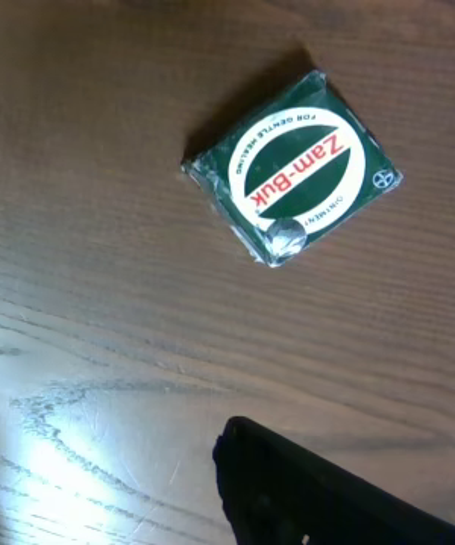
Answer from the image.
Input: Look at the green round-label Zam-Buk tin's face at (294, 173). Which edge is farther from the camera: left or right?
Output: right
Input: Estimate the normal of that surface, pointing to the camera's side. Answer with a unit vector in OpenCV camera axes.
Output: [0.31, 0.17, -0.94]
